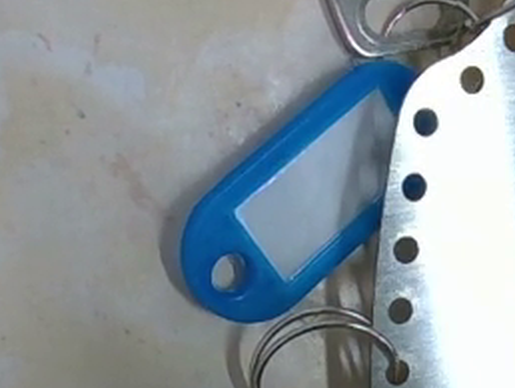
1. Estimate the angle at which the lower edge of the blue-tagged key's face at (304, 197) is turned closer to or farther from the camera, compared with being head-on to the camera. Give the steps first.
Normal (right, down, forward): (0.26, 0.00, -0.97)
Result: 0 degrees
